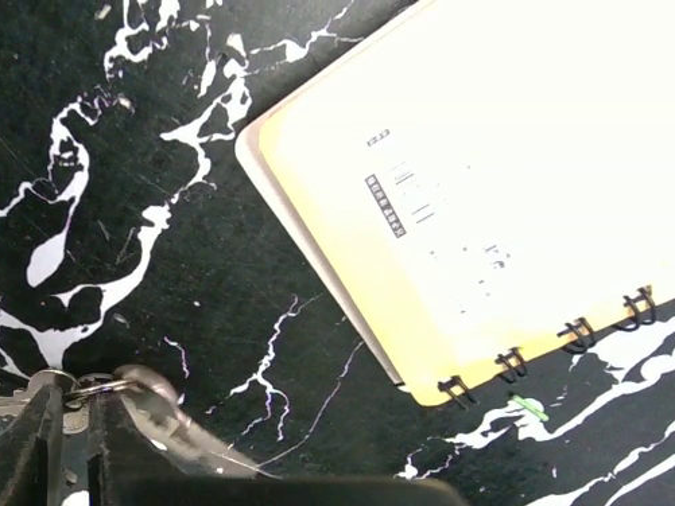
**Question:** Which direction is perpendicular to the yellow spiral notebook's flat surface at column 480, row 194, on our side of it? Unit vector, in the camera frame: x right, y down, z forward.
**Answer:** (0.24, 0.39, -0.89)

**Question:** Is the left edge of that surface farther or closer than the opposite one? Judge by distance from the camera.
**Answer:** Closer

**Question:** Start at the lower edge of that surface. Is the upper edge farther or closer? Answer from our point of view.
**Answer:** Closer

